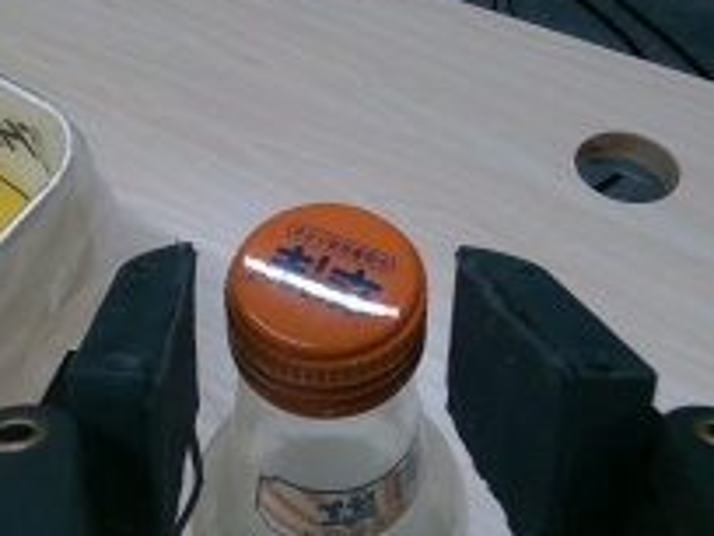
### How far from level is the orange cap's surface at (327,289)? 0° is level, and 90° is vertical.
4°

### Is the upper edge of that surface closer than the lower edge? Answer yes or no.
no

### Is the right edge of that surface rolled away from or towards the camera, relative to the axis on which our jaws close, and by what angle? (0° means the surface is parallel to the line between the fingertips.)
2° towards

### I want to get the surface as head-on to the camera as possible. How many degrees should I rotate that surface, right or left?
turn it 3° left

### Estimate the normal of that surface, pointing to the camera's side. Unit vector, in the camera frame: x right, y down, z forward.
x=0.07, y=-0.62, z=-0.78

